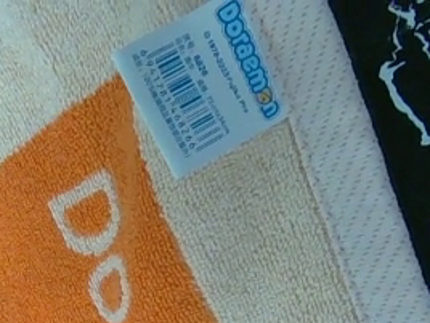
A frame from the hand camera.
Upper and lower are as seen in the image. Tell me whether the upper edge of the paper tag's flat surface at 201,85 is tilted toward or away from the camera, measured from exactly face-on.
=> Away from the camera.
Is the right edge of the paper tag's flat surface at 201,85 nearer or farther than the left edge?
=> Farther.
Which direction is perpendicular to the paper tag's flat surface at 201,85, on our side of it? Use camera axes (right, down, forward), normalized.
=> [0.50, -0.27, -0.82]
